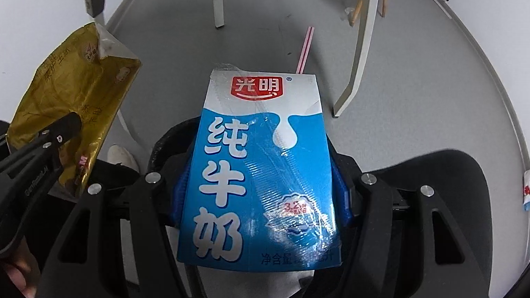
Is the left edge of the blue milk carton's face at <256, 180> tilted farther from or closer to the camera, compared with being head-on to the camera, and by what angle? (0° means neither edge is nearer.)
closer by 1 deg
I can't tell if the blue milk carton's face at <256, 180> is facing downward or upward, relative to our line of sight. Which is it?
up
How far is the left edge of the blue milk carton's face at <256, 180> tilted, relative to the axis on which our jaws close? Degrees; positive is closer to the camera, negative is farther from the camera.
2
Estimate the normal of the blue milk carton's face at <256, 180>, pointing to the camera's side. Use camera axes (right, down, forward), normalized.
[0.05, -0.49, -0.87]
